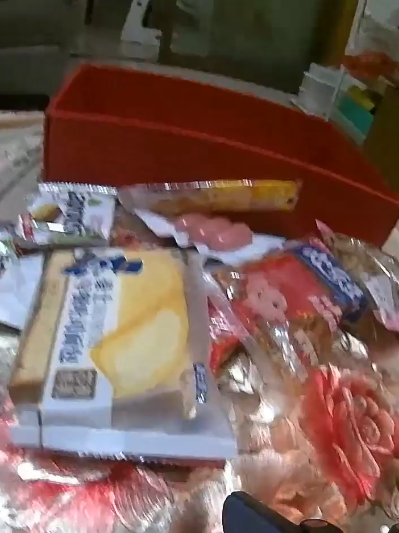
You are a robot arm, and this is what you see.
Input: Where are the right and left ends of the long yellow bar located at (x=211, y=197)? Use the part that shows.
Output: (x=302, y=196) and (x=119, y=203)
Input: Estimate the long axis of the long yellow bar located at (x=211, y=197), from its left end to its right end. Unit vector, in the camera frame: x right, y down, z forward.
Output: [0.99, -0.07, 0.08]
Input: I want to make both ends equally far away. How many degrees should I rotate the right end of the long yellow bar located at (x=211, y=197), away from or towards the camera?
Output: Turn it towards the camera by 7°
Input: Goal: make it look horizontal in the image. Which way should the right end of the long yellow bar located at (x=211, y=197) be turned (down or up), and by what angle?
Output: Turn it down by 2°
